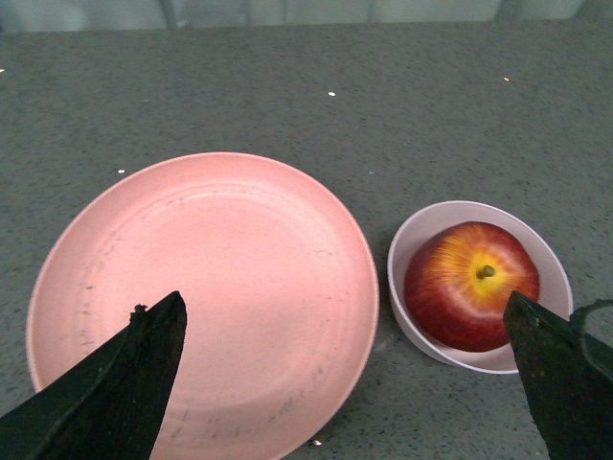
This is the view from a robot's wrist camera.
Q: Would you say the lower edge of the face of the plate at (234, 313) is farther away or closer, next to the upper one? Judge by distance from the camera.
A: closer
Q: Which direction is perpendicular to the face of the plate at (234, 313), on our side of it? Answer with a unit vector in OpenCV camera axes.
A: x=0.05, y=-0.48, z=-0.87
